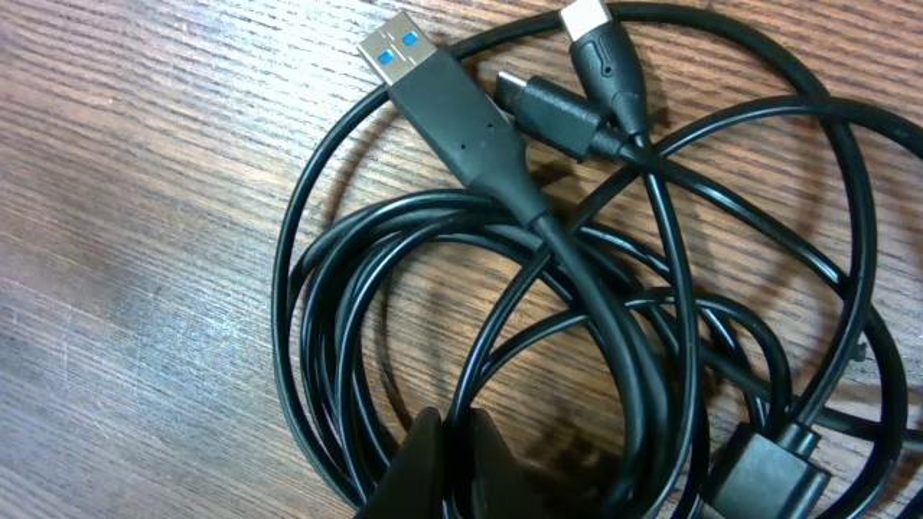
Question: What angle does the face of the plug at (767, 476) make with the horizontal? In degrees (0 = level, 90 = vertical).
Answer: 16 degrees

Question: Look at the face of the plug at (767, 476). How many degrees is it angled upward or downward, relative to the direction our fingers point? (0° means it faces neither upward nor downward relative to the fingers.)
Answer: up by 21 degrees

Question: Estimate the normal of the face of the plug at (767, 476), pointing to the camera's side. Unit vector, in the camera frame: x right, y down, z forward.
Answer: (-0.45, 0.06, -0.89)

